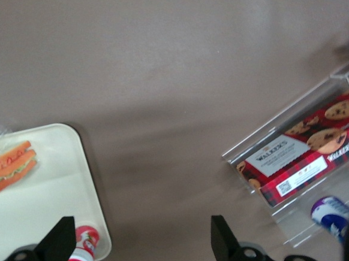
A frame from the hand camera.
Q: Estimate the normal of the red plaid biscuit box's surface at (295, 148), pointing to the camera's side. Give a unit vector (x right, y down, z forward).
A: (-0.55, -0.79, -0.27)
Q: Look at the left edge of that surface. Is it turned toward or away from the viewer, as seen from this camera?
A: away
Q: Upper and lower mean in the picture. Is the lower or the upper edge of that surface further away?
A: upper
